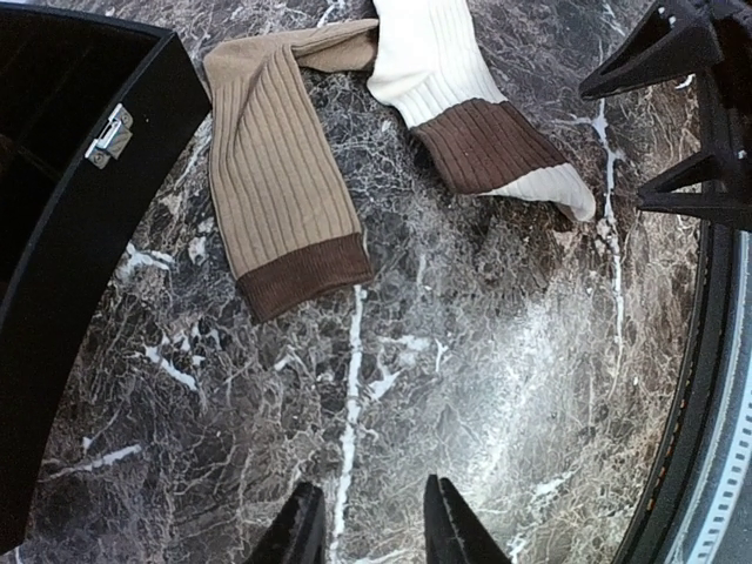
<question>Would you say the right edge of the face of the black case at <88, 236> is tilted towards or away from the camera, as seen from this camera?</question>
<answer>Away</answer>
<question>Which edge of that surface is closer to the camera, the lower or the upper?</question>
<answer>Upper</answer>
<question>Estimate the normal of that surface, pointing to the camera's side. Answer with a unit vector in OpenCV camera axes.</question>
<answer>x=0.90, y=0.44, z=0.01</answer>
